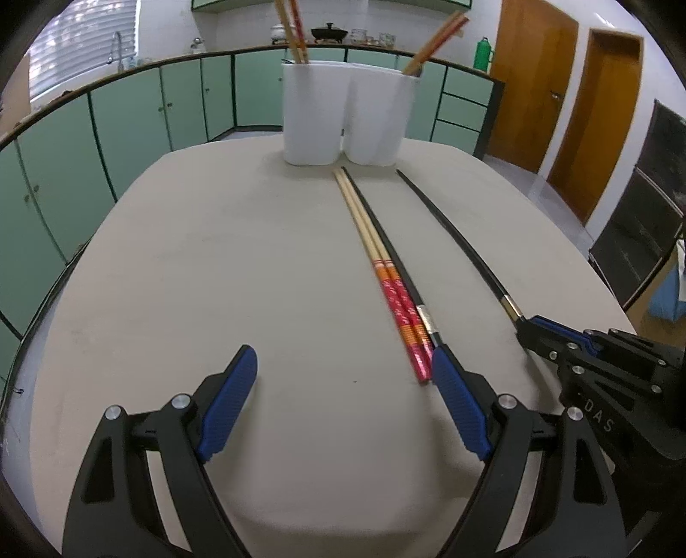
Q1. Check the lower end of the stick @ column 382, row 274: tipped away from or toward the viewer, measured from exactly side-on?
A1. toward the viewer

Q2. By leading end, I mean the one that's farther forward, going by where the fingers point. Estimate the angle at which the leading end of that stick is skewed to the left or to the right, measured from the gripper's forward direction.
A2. 15° to the left

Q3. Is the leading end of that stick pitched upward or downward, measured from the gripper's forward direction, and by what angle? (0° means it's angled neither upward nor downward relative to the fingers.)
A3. 34° upward

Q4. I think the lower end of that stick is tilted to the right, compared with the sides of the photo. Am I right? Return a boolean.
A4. true

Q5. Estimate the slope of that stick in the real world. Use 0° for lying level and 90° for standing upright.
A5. 0°

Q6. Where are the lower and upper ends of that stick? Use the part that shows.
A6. column 425, row 381 and column 334, row 169

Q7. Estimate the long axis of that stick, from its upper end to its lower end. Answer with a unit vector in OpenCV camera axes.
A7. [0.21, 0.73, -0.65]

